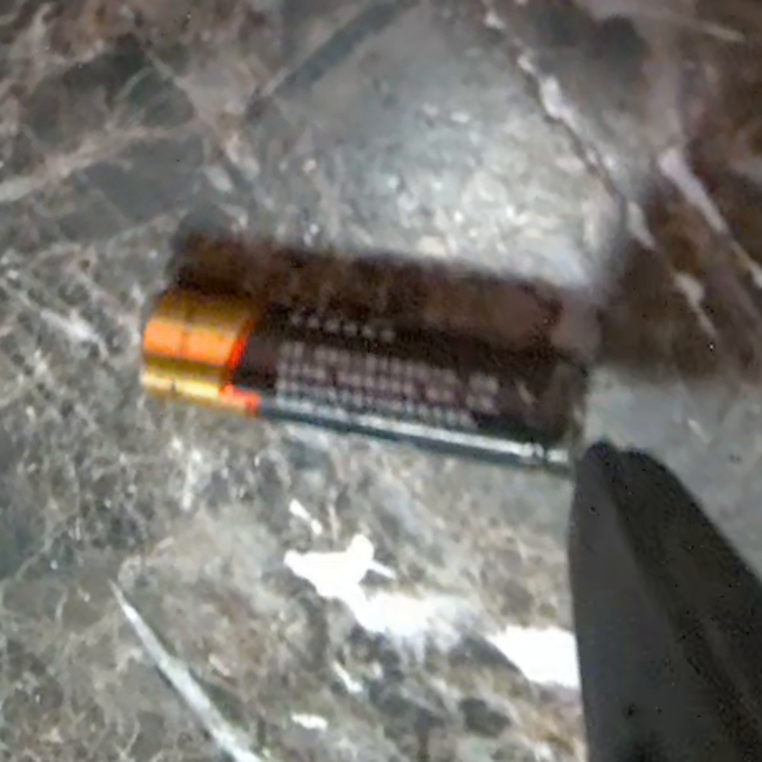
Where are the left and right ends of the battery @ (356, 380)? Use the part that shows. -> (142, 338) and (583, 425)
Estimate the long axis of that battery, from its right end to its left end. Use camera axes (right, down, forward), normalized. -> (-0.98, -0.15, 0.14)
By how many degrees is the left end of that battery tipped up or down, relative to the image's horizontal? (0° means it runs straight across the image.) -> up by 11 deg
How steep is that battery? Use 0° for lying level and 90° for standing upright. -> 3 deg
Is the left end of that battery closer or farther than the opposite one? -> farther
